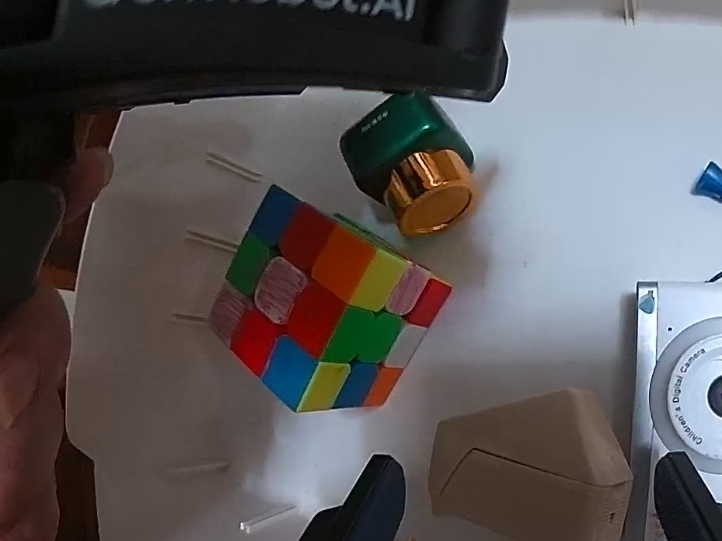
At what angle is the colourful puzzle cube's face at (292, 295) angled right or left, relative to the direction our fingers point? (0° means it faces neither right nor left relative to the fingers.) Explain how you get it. Normal (right, down, forward): [-0.55, -0.21, -0.81]
Fingers: [0.34, -0.12, 0.93]
Result: left by 14°
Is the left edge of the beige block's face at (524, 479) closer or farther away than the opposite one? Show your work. Normal (right, down, forward): [-0.60, -0.25, -0.76]
Result: farther away
